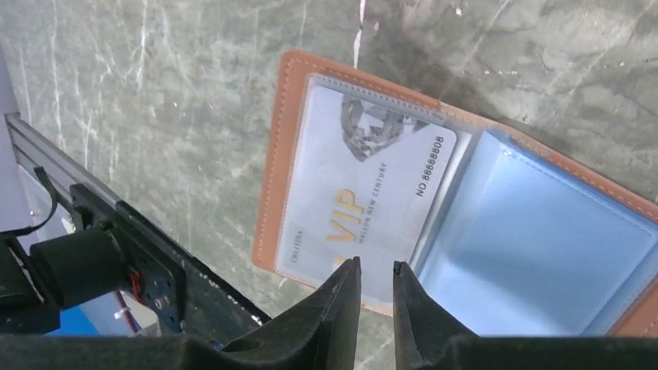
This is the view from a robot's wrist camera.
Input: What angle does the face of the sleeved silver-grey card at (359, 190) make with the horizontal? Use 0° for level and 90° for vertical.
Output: 24°
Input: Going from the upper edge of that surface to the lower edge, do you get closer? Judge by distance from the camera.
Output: No
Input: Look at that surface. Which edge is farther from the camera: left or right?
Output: The left edge
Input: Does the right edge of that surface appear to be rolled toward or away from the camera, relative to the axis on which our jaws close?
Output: Toward
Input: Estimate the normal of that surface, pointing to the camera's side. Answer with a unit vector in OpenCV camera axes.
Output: (-0.35, 0.42, -0.84)
